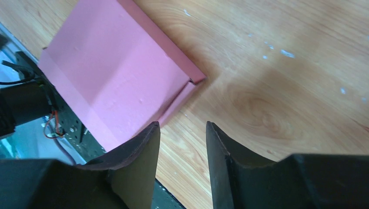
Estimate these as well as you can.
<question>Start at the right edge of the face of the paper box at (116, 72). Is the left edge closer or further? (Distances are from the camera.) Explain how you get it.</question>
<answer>Normal (right, down, forward): [-0.38, 0.14, -0.91]
Result: Further.</answer>
